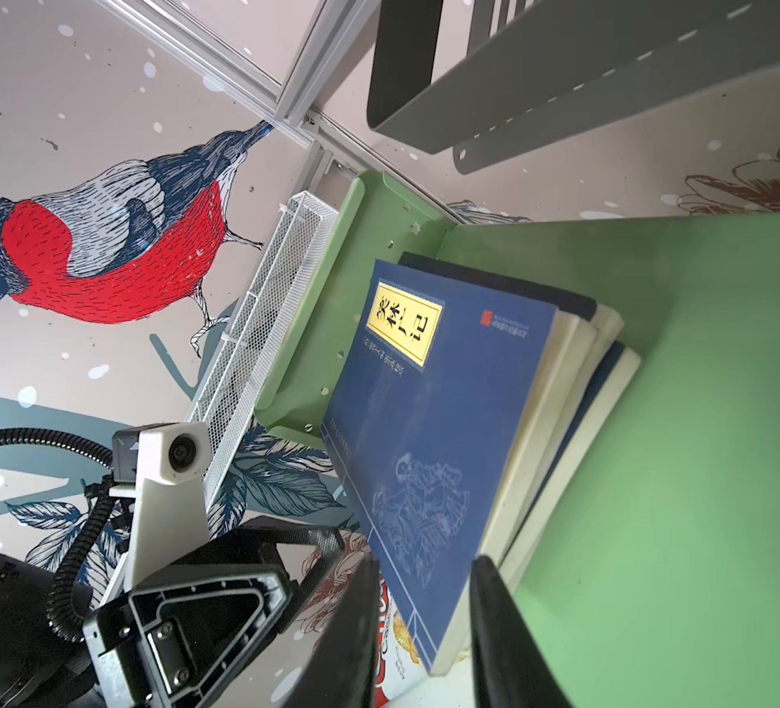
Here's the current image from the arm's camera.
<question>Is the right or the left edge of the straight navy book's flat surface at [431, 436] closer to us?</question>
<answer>the right edge</answer>
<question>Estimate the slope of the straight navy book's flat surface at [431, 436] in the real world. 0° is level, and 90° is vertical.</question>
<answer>7 deg</answer>
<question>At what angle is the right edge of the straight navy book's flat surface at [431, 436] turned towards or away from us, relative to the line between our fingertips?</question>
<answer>57 deg towards us</answer>
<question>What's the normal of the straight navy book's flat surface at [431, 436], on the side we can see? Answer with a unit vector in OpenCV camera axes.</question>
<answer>x=-0.88, y=-0.25, z=-0.41</answer>
